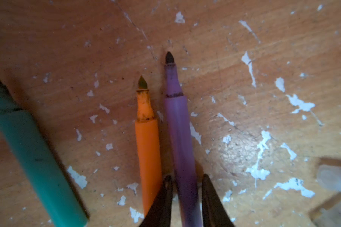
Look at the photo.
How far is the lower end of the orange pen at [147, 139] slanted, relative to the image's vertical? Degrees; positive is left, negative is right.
-5
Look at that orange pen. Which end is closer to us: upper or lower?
Upper
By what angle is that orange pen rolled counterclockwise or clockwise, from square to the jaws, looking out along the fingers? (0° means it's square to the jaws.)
Counterclockwise by 4°
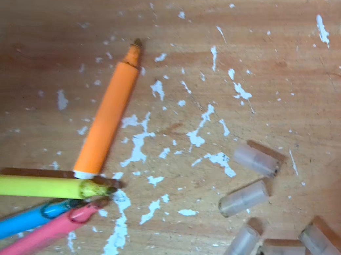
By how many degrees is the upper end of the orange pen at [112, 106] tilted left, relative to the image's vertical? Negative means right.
-22
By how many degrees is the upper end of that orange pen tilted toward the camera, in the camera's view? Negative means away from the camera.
-3
